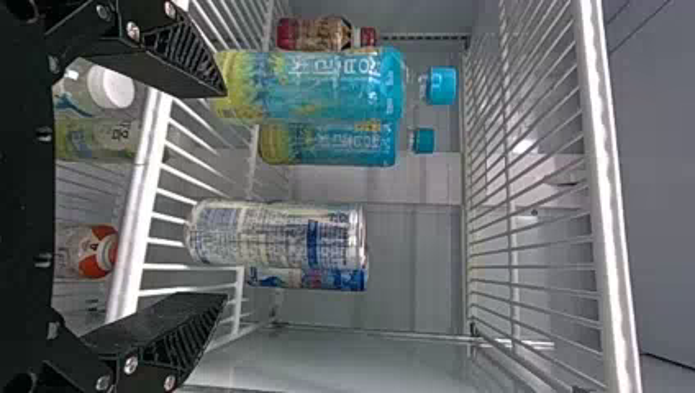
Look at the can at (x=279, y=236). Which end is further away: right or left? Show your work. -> Ends: right (x=367, y=240); left (x=183, y=231)
Axis, left to right (right, down, forward): (0.99, 0.04, -0.09)
Result: The left end
